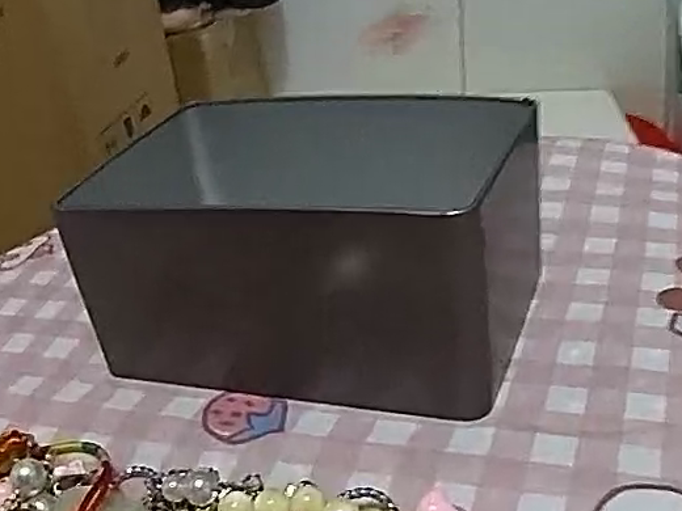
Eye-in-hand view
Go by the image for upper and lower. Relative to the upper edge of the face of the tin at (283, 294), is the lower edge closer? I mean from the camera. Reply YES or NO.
NO

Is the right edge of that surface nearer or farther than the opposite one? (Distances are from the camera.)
Nearer.

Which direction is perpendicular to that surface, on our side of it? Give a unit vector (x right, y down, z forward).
(-0.36, 0.49, -0.79)

